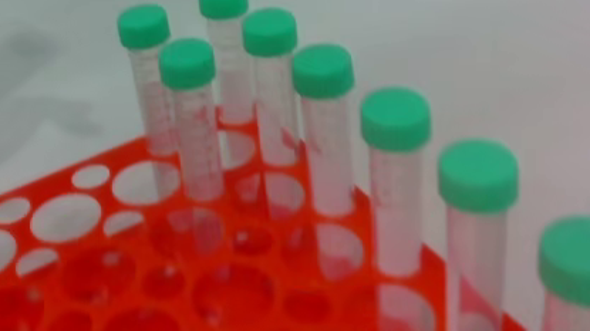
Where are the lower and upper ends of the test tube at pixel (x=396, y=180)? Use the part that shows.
(x=396, y=276) and (x=396, y=88)
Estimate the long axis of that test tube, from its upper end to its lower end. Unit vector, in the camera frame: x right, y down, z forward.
[0.04, 0.72, 0.70]
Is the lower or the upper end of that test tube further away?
lower
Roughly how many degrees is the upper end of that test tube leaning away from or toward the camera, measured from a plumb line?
3° toward
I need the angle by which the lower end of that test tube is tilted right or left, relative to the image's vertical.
0°
